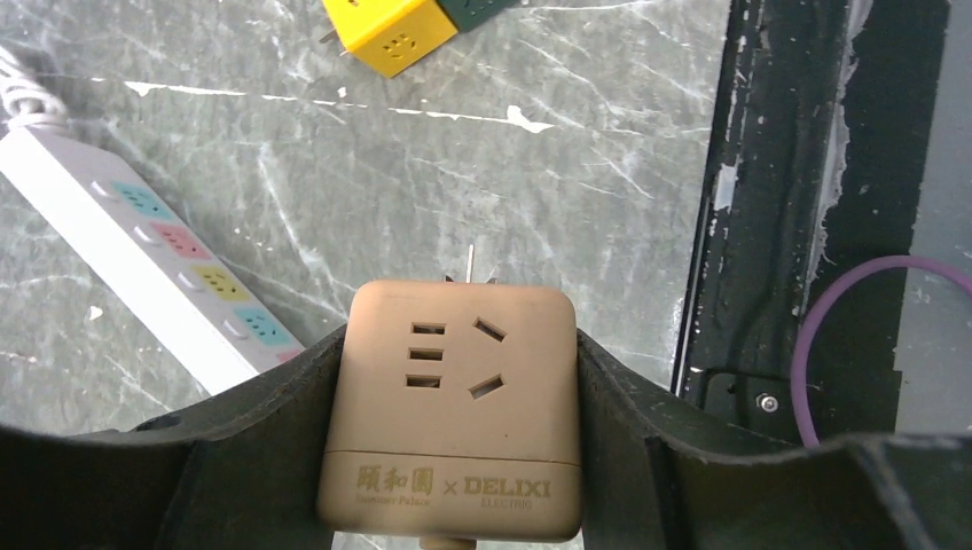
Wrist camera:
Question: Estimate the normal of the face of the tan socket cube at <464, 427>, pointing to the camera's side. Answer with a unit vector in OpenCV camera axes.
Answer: [0.02, -0.51, -0.86]

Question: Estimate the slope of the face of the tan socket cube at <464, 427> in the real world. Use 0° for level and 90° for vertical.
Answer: 32°.

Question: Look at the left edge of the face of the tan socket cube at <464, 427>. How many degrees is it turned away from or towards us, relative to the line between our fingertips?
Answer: Towards us by 1°.

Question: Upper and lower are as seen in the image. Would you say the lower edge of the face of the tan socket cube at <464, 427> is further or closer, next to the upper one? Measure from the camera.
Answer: Closer.

